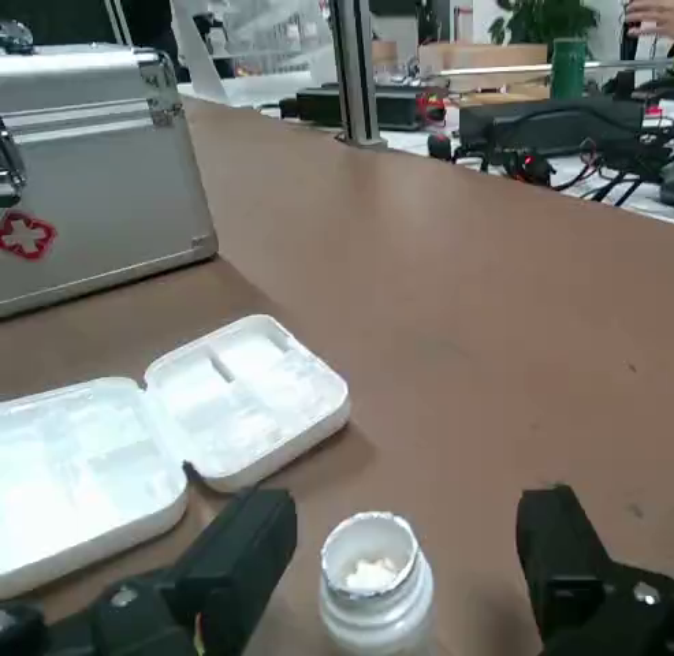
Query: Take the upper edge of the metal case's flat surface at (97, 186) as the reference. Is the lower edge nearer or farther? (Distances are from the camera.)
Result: Farther.
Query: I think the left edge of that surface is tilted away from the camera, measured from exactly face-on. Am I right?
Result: Nope.
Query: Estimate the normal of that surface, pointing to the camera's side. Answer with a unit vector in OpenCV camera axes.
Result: [0.52, 0.39, -0.76]
